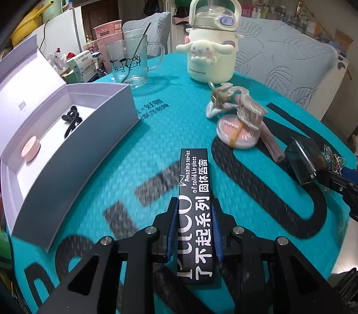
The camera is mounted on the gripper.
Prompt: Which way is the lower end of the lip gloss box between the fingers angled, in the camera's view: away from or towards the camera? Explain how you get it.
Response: Ends: lower (x=194, y=284); upper (x=194, y=148)
Axis, upper to lower (right, down, forward): (-0.06, 0.79, -0.60)
Result: Towards.

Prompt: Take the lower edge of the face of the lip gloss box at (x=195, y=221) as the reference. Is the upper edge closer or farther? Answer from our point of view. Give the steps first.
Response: Normal (right, down, forward): (-0.10, -0.61, -0.79)
Result: Farther.

